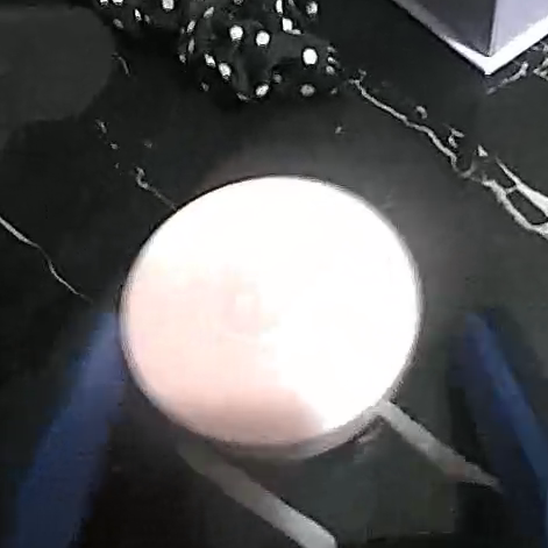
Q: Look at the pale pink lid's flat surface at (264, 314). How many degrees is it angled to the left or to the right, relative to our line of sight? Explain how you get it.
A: Normal (right, down, forward): x=-0.13, y=-0.39, z=-0.91
Result: 8 degrees left
